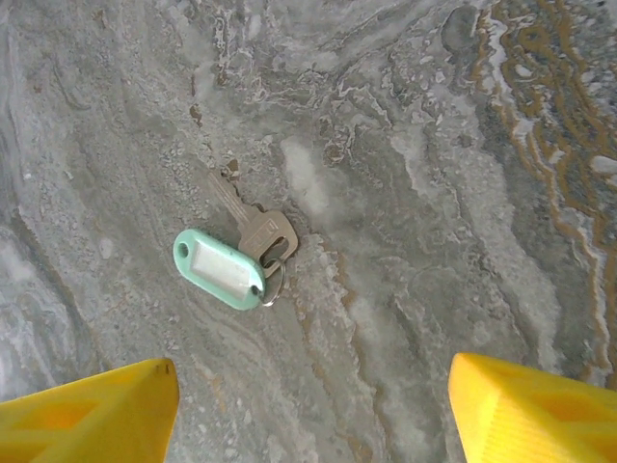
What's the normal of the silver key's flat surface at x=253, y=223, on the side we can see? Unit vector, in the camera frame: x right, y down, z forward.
[-0.43, -0.11, -0.90]
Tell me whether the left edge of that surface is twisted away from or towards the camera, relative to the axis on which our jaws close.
Away
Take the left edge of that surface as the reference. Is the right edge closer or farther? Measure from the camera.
Closer
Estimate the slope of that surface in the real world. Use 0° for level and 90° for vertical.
2°
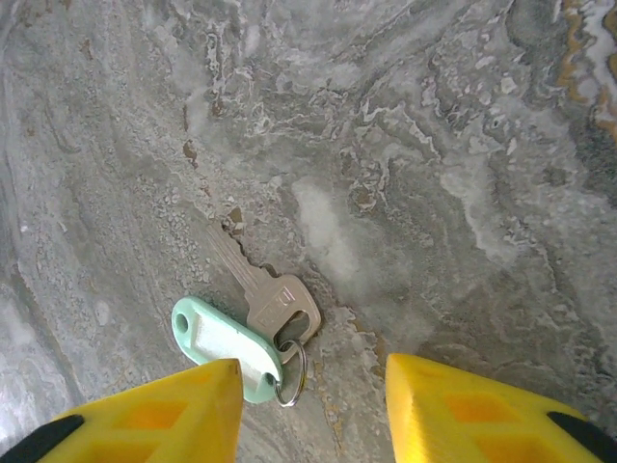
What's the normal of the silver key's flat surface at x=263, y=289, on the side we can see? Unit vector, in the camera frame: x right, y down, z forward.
[-0.52, -0.11, -0.85]
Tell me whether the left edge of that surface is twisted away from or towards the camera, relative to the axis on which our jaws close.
Away
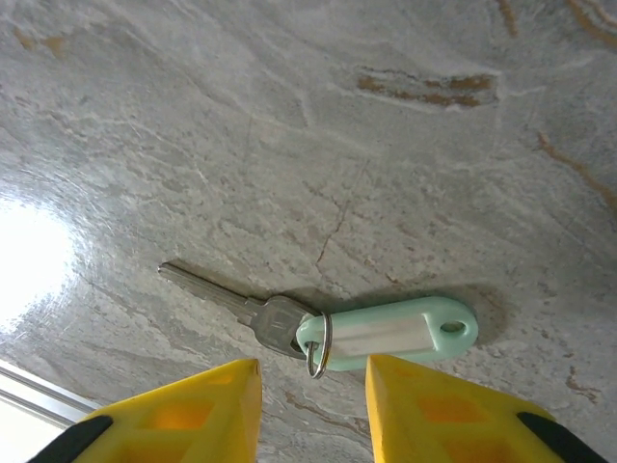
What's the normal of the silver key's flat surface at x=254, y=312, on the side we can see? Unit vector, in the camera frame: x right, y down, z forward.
[-0.28, 0.57, -0.77]
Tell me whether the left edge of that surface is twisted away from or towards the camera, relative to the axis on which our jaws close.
Away
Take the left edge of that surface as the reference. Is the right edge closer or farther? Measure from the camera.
Closer
